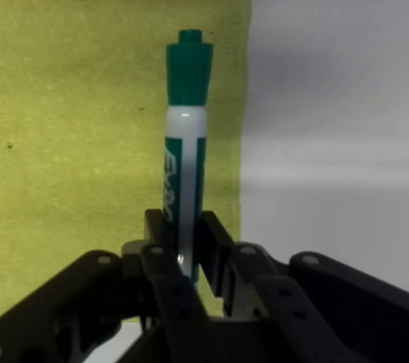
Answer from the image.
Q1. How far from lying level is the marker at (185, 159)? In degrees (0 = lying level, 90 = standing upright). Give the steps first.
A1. Ends: lower (182, 282); upper (187, 29)
Axis, upper to lower (right, down, forward): [-0.03, 0.99, 0.14]
Up: [0.06, 0.26, -0.96]
Result: 7°

